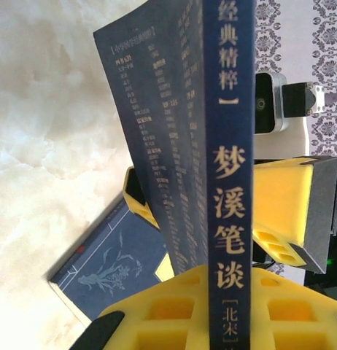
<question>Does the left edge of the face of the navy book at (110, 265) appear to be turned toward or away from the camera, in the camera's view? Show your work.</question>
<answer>Normal (right, down, forward): x=0.78, y=-0.09, z=-0.62
Result: Toward.</answer>
